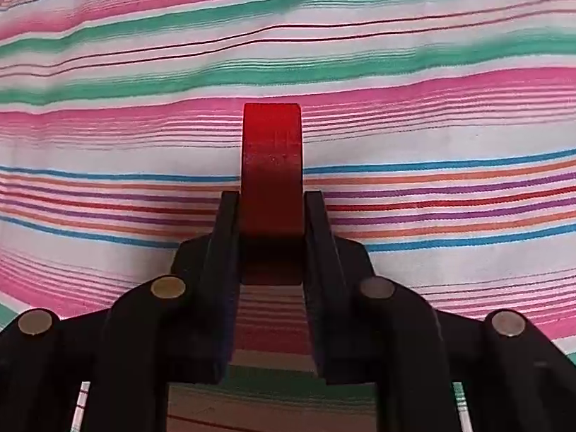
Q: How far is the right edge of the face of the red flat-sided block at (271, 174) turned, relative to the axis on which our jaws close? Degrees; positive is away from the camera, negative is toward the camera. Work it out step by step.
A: Normal (right, down, forward): (0.04, -0.23, -0.97)
Line between the fingertips: (1.00, 0.00, 0.04)
Result: 0
